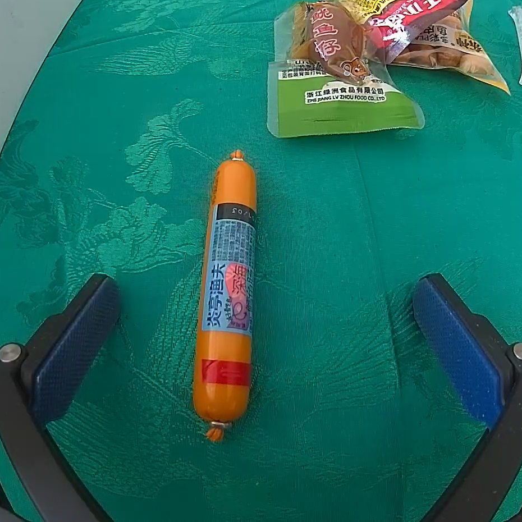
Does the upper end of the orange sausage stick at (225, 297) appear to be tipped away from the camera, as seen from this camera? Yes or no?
Yes
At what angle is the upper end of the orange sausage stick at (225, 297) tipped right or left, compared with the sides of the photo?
4° right
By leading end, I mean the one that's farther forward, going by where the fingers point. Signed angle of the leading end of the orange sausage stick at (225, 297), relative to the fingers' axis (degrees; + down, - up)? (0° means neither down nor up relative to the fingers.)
-40
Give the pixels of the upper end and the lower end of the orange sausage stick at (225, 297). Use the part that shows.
(237, 150) and (217, 442)
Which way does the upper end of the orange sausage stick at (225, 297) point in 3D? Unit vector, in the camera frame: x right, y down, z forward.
x=0.03, y=-0.94, z=0.35
